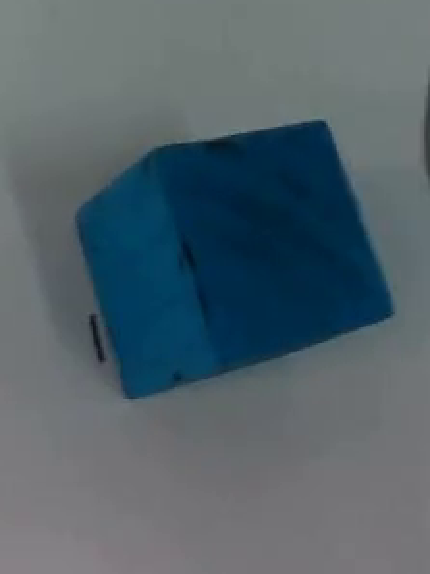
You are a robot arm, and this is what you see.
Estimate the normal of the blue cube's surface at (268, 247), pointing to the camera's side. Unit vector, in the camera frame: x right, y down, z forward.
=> (0.41, -0.27, -0.87)
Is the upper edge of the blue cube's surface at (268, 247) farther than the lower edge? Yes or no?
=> Yes
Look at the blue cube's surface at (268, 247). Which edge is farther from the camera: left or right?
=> Right
